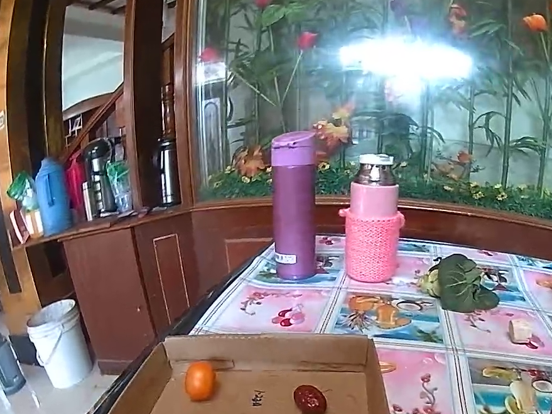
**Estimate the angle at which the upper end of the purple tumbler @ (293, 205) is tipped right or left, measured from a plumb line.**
left by 1 degree

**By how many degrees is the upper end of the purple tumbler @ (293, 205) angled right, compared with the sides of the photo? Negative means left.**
-2

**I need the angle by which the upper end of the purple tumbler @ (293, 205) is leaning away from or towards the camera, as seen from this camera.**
towards the camera by 10 degrees

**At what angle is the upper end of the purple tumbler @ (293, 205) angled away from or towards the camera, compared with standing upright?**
0 degrees

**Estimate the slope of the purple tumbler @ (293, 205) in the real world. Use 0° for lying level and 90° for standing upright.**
89 degrees

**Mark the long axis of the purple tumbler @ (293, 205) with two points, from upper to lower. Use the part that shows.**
(291, 132) and (296, 280)

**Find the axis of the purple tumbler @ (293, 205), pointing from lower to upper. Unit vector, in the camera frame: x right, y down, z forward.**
[-0.07, -0.98, -0.17]

